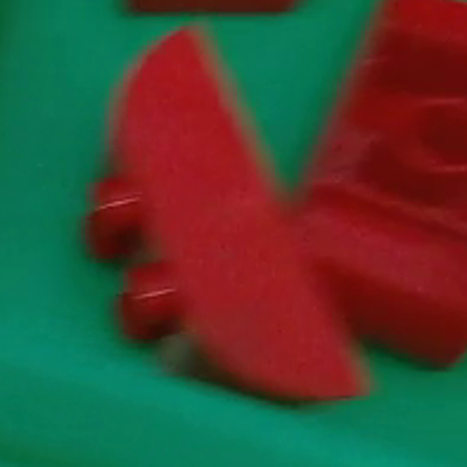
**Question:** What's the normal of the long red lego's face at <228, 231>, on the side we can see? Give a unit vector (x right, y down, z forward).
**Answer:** x=0.16, y=-0.30, z=-0.94

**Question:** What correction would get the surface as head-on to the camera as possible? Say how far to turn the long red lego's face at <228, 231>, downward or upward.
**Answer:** Turn it 18 degrees down

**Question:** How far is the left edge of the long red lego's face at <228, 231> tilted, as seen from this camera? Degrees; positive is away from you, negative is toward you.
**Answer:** -10

